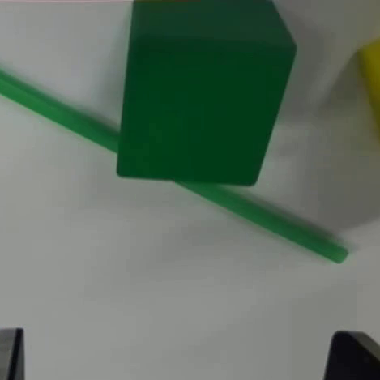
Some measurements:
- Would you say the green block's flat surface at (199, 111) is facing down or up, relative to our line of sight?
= Down
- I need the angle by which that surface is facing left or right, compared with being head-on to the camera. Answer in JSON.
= {"direction": "right", "degrees": 7}
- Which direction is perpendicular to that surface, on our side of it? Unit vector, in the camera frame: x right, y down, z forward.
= x=0.08, y=0.59, z=-0.80
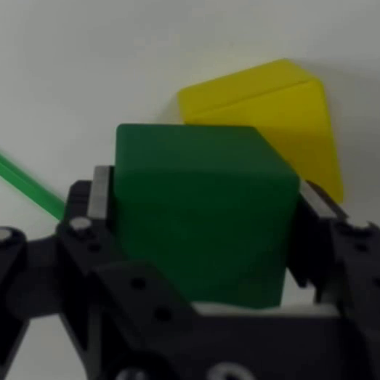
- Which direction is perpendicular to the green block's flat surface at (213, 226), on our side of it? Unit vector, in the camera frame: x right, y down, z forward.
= x=0.10, y=0.41, z=-0.91
